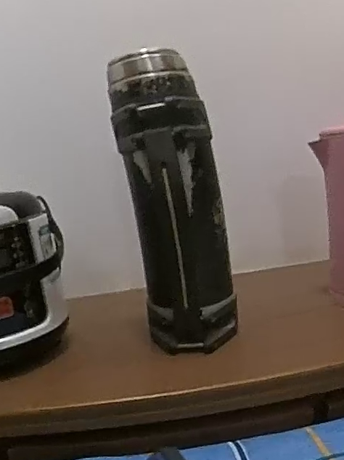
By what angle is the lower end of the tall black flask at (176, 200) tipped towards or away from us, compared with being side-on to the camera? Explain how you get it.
Ends: lower (192, 354); upper (140, 50)
Axis, upper to lower (right, down, forward): x=0.13, y=0.98, z=0.12
Result: away from us by 4°
